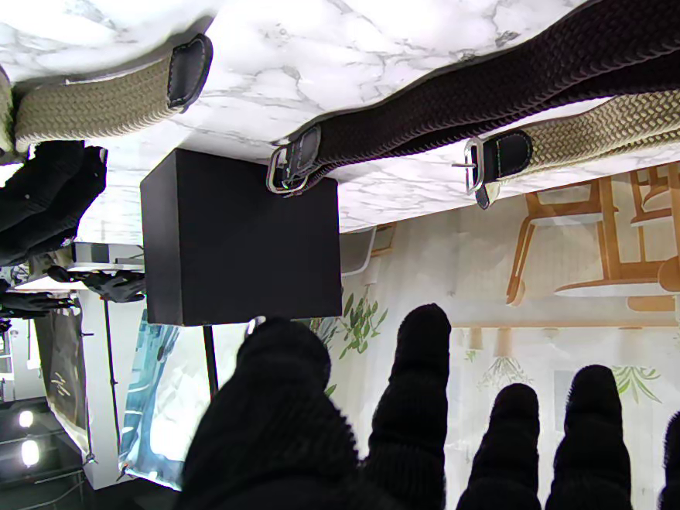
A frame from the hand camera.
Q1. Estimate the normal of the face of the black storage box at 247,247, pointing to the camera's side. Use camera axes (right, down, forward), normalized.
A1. (0.49, -0.04, -0.87)

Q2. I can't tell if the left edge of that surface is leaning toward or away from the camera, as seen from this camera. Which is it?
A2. Toward.

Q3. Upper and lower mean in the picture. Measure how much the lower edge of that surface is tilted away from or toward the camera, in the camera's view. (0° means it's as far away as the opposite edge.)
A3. 3° toward.

